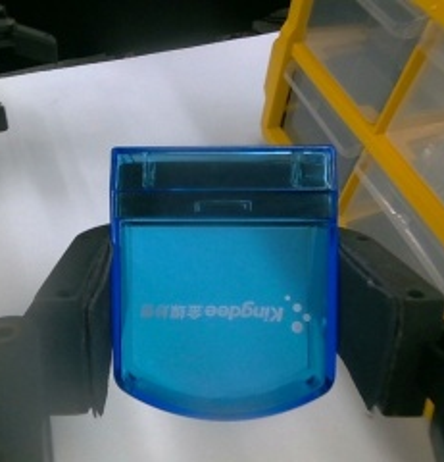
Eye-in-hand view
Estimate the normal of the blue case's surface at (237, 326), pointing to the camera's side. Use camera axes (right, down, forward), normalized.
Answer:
x=0.06, y=-0.09, z=-0.99
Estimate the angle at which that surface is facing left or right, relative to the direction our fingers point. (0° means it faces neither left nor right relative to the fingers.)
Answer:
2° left
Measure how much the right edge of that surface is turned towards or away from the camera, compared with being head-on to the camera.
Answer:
6° away from the camera
